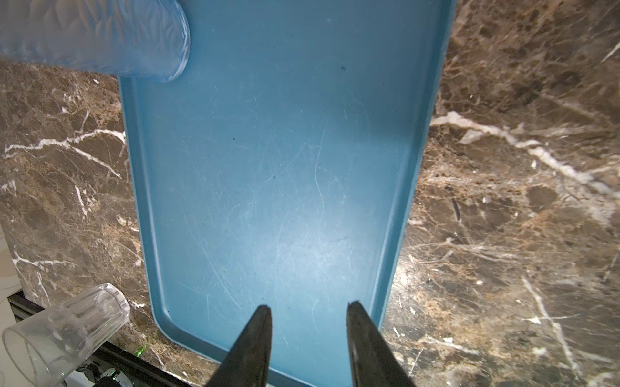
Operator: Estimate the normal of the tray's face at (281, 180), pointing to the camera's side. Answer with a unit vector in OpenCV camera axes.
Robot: [-0.28, 0.27, -0.92]
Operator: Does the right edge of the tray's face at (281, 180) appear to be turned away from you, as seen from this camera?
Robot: No
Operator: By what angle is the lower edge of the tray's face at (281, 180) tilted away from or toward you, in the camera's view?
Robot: 14° away
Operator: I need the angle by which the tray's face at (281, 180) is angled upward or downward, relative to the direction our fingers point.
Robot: 11° up
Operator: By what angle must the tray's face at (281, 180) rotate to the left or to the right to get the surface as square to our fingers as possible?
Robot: Turn it 17° right
